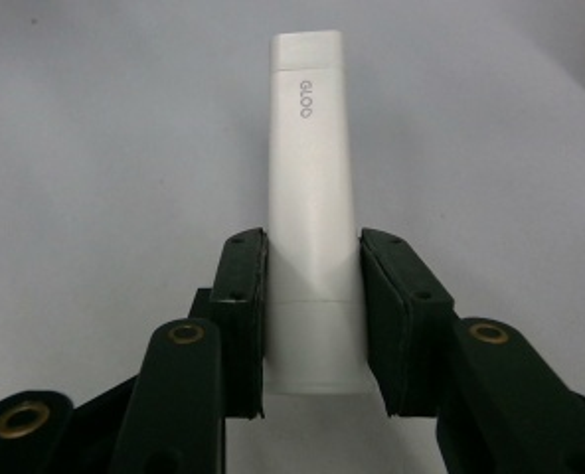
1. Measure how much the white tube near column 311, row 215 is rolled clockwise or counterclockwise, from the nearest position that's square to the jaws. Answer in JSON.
{"direction": "none", "degrees": 0}
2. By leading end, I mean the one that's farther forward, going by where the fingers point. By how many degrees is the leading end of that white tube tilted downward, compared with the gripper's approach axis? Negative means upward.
-54
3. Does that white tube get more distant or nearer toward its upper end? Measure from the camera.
More distant.
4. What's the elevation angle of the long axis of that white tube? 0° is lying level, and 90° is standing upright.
3 deg.
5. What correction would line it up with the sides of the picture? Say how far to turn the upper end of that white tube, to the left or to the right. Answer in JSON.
{"turn": "right", "degrees": 2}
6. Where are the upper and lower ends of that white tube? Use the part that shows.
column 305, row 32 and column 316, row 392
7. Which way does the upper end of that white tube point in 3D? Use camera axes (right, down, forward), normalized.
(-0.01, -0.95, 0.31)
